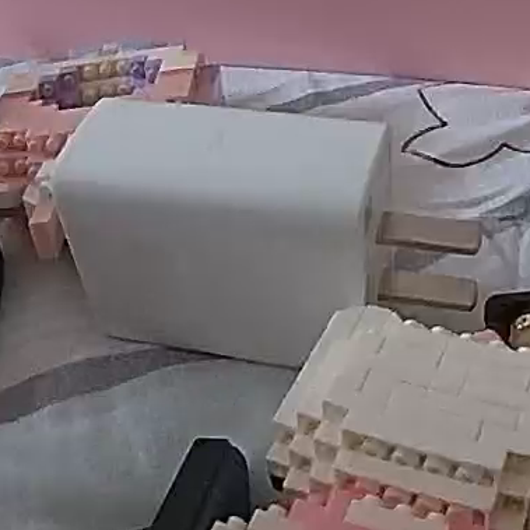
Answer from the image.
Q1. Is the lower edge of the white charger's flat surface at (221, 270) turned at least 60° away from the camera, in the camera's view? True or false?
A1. False.

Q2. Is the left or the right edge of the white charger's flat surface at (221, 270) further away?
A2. The left edge.

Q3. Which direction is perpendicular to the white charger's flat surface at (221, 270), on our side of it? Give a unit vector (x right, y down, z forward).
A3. x=-0.31, y=0.63, z=-0.72

